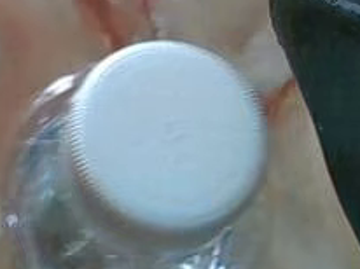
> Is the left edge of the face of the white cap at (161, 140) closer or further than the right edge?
Closer.
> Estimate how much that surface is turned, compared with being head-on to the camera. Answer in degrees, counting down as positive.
-17
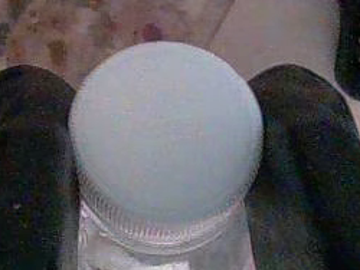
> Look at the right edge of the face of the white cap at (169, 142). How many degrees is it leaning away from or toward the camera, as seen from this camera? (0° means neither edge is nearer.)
3° away from the camera.
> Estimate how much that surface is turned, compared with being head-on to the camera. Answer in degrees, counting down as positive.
-16
